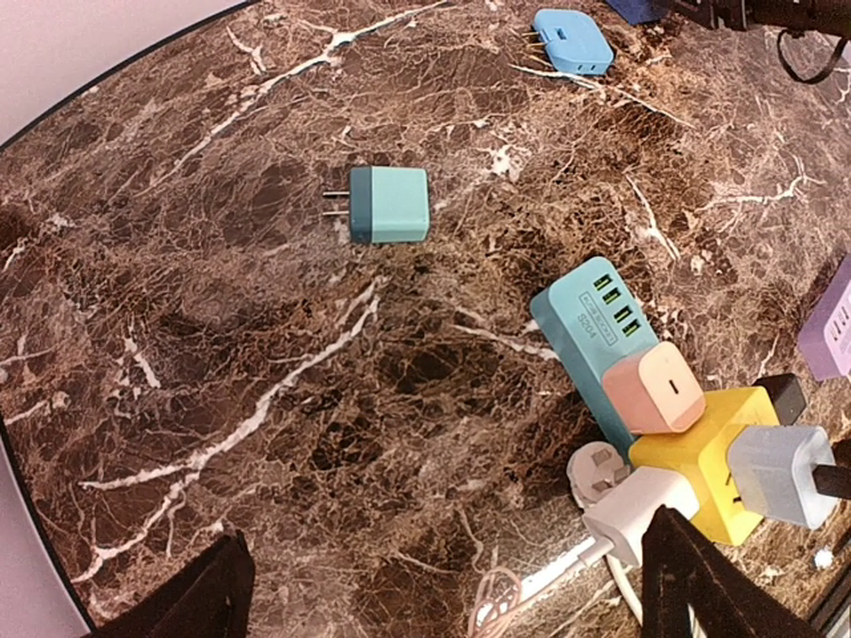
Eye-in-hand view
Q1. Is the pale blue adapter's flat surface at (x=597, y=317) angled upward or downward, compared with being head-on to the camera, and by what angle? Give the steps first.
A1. Normal (right, down, forward): (0.11, -0.22, -0.97)
Result: upward by 14°

